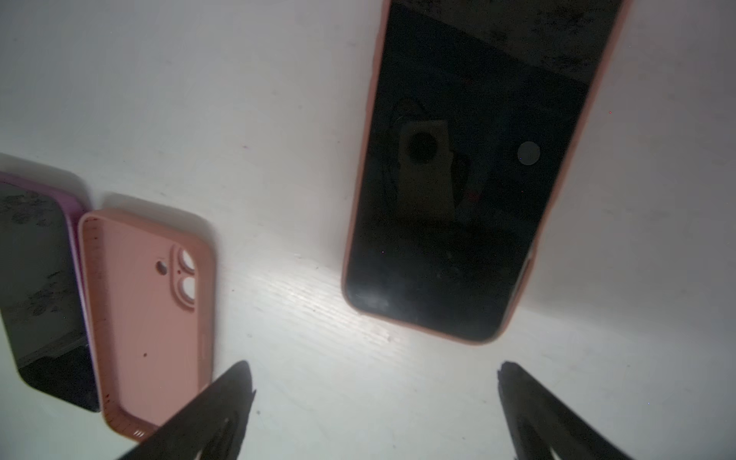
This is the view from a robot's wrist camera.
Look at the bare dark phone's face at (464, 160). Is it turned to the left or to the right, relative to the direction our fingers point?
To the left
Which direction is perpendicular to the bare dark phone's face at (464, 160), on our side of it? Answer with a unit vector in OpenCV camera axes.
(-0.16, 0.28, -0.95)
